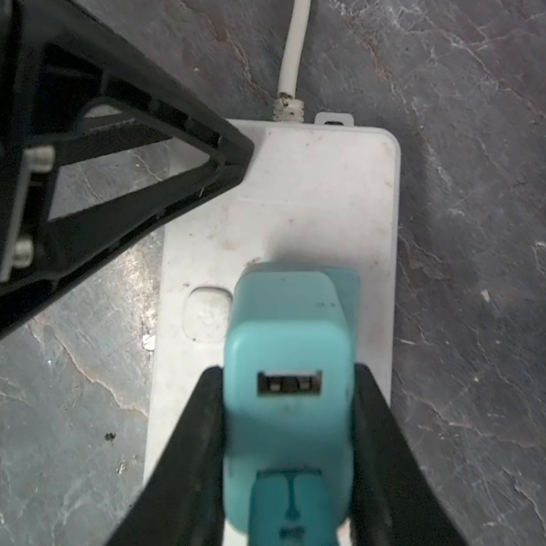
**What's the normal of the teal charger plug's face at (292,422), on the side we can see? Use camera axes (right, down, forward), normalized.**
(0.01, 0.12, -0.99)

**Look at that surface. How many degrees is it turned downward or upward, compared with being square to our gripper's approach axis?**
34 degrees upward.

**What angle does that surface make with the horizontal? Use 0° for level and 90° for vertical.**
7 degrees.

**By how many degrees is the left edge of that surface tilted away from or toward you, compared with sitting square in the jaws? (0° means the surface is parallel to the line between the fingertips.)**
2 degrees toward me.

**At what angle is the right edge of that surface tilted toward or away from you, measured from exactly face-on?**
4 degrees away from me.

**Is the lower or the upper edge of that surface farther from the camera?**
The lower edge.

